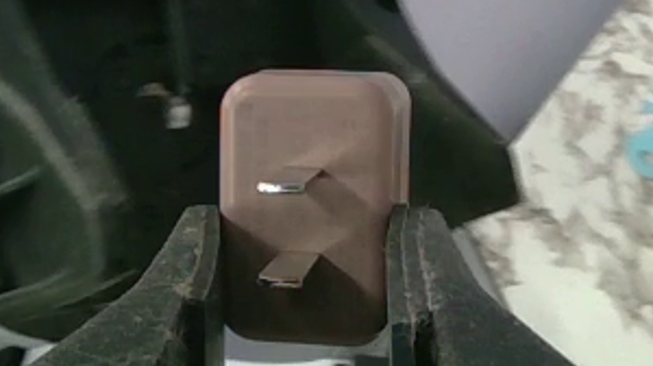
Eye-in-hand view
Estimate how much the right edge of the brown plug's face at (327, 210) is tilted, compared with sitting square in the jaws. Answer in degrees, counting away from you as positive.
-1
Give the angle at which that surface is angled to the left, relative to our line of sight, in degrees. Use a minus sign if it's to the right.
2
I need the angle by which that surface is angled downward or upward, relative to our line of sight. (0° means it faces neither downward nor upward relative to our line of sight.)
3 deg down
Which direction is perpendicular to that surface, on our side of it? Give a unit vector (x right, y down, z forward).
x=-0.04, y=0.02, z=-1.00
